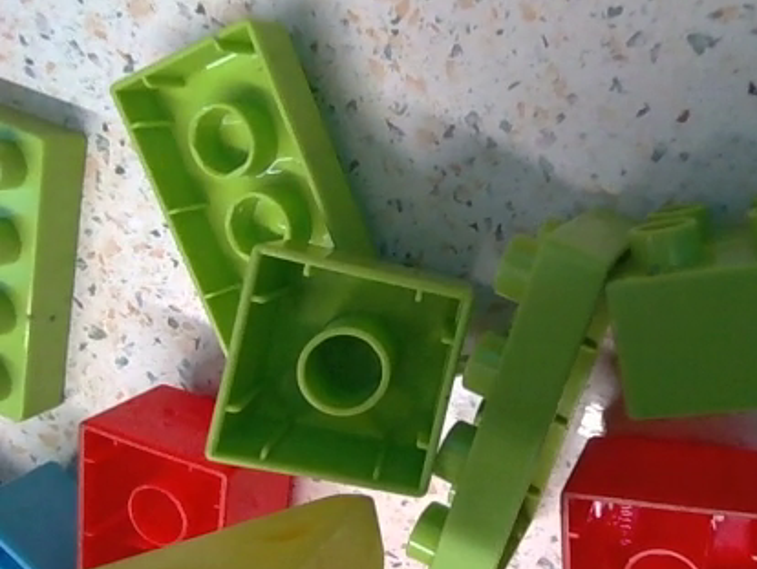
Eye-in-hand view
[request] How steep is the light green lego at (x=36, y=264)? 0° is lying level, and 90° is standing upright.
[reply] 0°.
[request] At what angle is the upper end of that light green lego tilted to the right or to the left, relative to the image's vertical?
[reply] Right by 2°.
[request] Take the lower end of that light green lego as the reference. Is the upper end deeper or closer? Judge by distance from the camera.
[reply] Closer.
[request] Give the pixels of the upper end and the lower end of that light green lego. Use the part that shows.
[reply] (x=41, y=112) and (x=31, y=418)
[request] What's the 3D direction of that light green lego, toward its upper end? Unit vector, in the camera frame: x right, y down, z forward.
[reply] (0.15, -0.92, -0.36)
